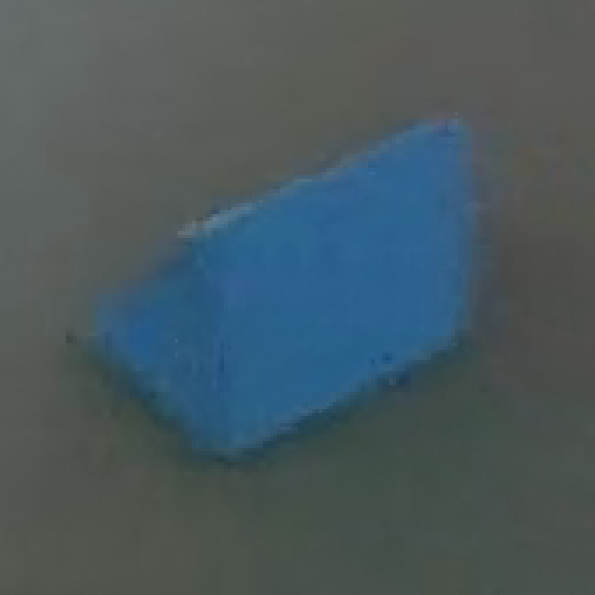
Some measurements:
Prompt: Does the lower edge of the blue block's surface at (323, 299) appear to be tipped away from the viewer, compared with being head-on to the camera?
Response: yes

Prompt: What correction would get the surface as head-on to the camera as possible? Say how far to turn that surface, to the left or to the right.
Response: turn it 34 degrees left

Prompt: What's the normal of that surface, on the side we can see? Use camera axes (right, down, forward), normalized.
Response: [0.51, 0.36, -0.78]

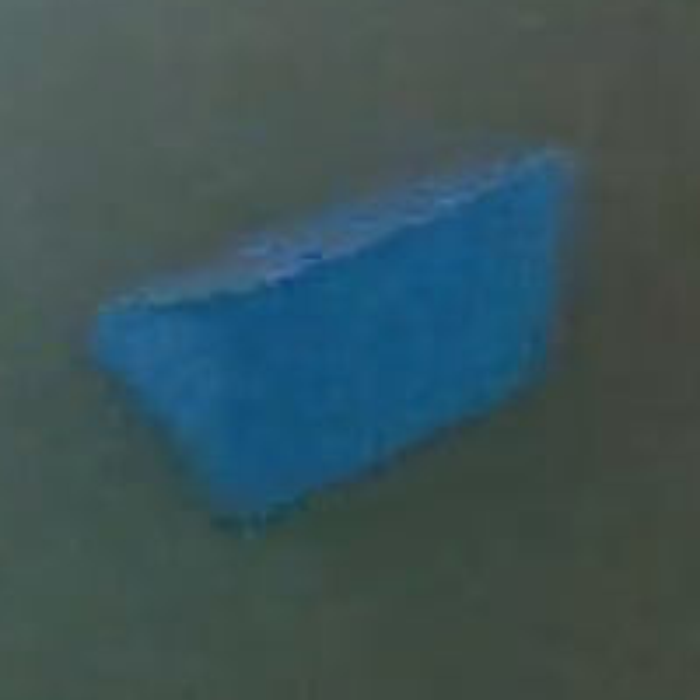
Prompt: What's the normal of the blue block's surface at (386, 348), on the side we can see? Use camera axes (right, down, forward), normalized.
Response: [0.48, 0.60, -0.64]

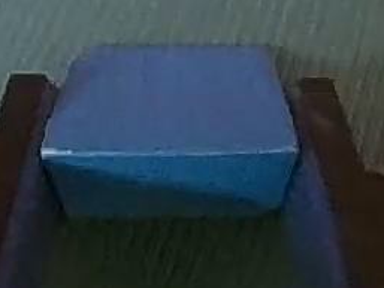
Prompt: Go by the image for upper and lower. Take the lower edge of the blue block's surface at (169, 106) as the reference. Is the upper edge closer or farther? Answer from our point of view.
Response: farther

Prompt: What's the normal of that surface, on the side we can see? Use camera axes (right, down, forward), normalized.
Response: [-0.01, -0.84, -0.55]

